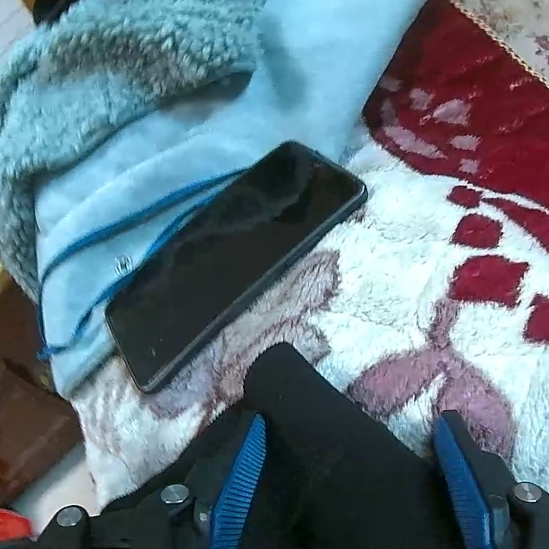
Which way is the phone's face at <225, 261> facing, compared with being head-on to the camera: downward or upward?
up

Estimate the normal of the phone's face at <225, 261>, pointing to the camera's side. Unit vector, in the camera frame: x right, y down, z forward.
x=-0.38, y=-0.49, z=-0.79

